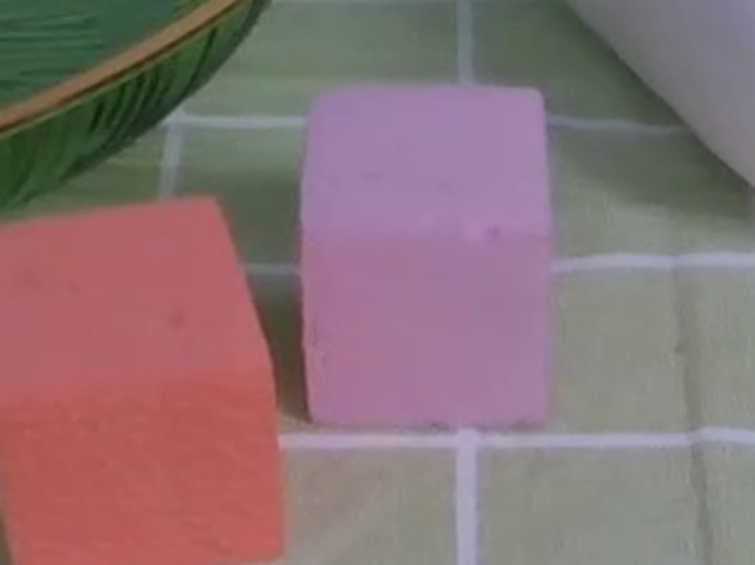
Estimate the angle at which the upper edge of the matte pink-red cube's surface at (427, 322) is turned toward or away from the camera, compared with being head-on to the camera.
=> toward by 39 degrees
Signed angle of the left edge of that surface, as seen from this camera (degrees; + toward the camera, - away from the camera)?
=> 1
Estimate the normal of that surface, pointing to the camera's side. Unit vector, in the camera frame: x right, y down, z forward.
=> [0.00, 0.62, -0.79]
